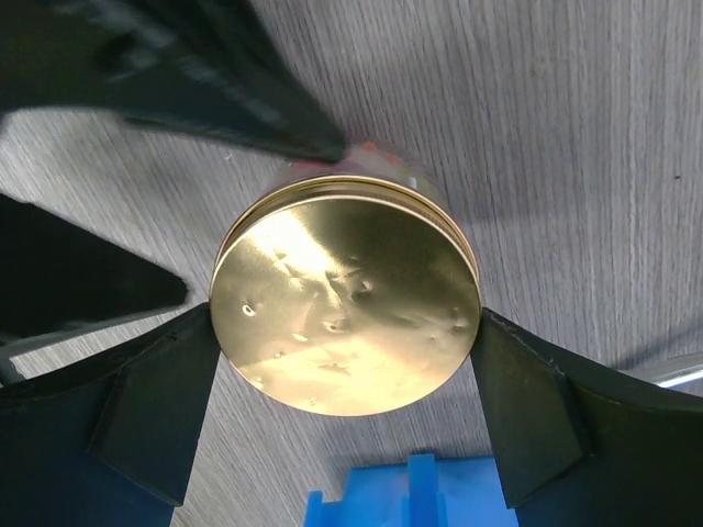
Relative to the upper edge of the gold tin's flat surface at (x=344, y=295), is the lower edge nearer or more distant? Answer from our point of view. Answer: More distant.
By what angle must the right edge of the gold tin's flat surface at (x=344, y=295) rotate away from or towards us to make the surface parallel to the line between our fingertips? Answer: Turn it 3 deg away from us.
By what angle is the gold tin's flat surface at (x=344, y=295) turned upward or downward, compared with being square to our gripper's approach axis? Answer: 22 deg up.
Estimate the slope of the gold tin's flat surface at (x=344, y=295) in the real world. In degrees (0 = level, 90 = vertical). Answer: 2 deg.
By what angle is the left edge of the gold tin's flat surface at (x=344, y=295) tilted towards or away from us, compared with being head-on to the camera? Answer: 4 deg away.
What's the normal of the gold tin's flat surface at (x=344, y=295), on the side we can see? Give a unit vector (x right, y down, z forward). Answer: (-0.05, 0.47, -0.88)
